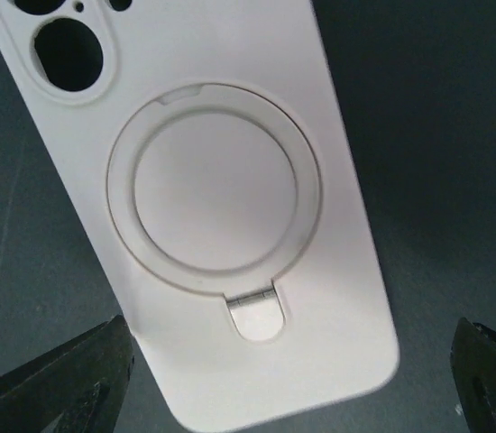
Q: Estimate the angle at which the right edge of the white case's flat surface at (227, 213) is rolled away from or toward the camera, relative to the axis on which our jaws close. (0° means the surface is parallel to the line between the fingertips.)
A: away by 4 degrees
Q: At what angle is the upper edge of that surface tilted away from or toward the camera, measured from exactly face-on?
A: toward by 14 degrees
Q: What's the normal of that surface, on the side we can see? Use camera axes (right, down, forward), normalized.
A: [-0.05, 0.25, -0.97]
